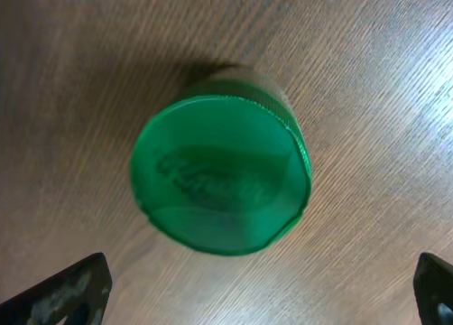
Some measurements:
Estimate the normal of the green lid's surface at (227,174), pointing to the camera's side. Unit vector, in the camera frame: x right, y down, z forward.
x=-0.10, y=0.39, z=-0.91
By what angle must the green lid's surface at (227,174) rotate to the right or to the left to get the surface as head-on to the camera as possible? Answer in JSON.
{"turn": "right", "degrees": 6}
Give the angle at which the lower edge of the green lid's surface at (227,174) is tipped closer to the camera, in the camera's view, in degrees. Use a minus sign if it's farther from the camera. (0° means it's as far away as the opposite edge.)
-26
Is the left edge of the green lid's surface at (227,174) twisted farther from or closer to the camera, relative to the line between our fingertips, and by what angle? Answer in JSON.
{"direction": "closer", "degrees": 1}
